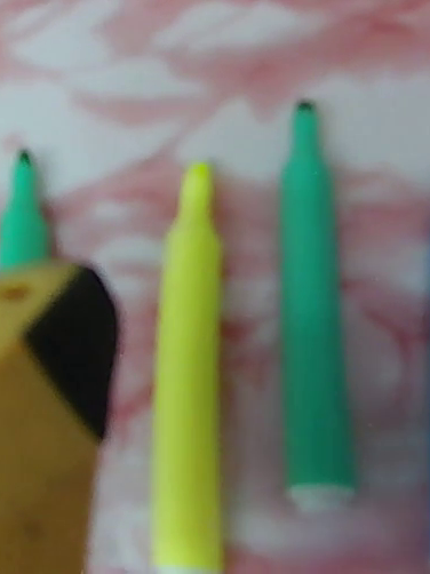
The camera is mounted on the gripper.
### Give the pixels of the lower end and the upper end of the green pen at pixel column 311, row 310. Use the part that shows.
column 326, row 509 and column 305, row 102

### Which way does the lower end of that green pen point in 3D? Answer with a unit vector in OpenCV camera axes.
(-0.06, 0.89, -0.44)

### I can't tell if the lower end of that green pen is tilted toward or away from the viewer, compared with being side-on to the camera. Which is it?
Toward the viewer.

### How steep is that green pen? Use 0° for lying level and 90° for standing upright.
1°.

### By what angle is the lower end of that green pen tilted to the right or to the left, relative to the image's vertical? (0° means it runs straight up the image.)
3° to the right.

